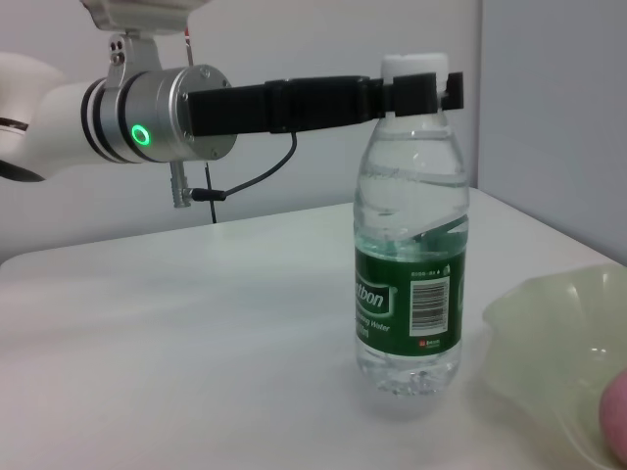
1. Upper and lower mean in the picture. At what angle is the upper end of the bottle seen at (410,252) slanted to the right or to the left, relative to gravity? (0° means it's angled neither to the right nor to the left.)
right by 1 degree
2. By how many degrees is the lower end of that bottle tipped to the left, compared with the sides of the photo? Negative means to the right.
1
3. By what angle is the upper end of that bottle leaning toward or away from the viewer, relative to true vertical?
away by 4 degrees
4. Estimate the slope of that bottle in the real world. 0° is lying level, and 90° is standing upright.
86 degrees
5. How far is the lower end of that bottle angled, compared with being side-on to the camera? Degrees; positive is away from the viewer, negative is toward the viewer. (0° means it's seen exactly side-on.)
21
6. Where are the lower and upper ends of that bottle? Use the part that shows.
(409,395) and (412,110)
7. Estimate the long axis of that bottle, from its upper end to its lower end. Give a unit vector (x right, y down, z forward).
(0.04, 0.95, 0.31)
